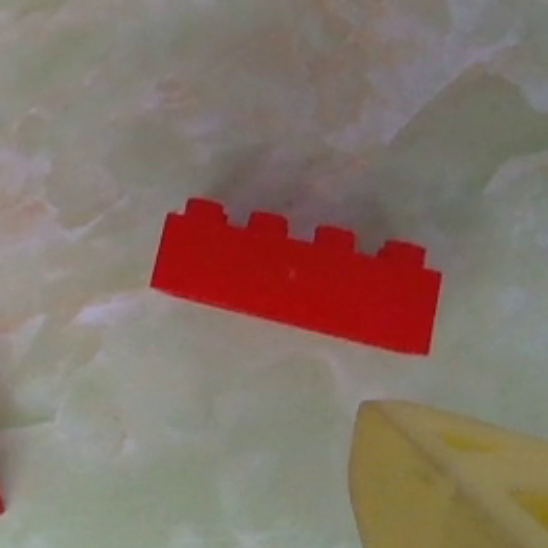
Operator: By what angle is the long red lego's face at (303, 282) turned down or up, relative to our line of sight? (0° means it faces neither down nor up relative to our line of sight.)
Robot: up by 4°
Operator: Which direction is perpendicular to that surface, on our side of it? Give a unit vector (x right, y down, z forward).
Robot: x=-0.02, y=-0.07, z=-1.00
